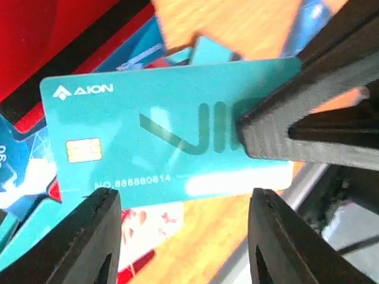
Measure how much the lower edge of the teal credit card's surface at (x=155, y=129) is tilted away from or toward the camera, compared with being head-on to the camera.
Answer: 25° away
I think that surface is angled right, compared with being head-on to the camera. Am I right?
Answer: Yes
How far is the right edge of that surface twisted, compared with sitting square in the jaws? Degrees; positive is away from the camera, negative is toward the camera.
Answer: 14
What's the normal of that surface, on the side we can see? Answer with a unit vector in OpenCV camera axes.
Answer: (0.24, 0.45, -0.86)
